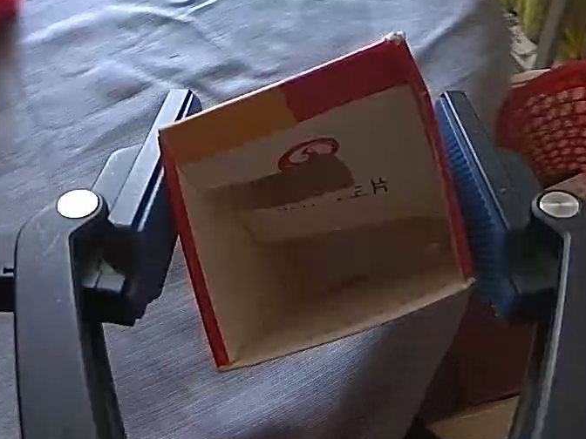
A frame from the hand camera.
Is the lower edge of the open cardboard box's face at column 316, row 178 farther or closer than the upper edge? Farther.
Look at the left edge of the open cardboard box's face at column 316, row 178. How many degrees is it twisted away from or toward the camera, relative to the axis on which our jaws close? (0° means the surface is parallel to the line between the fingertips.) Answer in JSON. {"direction": "none", "degrees": 0}
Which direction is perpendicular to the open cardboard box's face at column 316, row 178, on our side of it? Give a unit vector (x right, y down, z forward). [-0.02, 0.54, -0.84]
